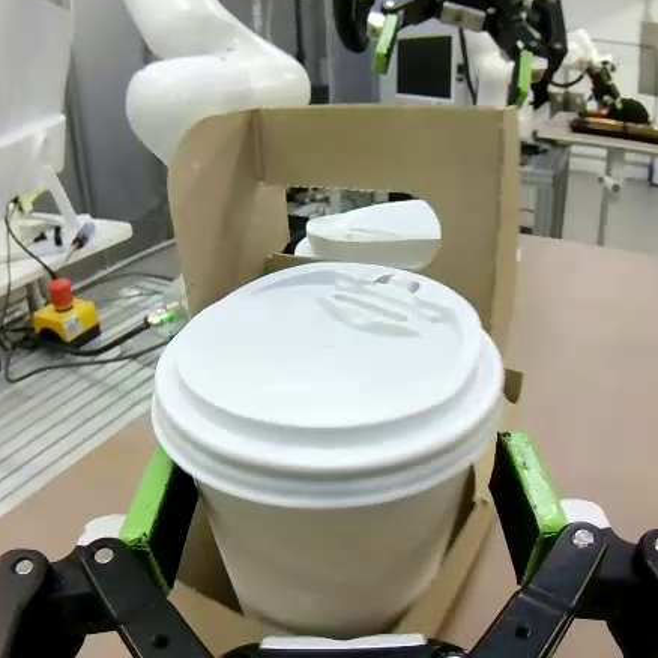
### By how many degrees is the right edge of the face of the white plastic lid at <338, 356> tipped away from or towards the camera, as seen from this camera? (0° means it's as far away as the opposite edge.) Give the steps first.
Normal (right, down, forward): (-0.04, -0.83, -0.56)
Result: Towards the camera by 3°

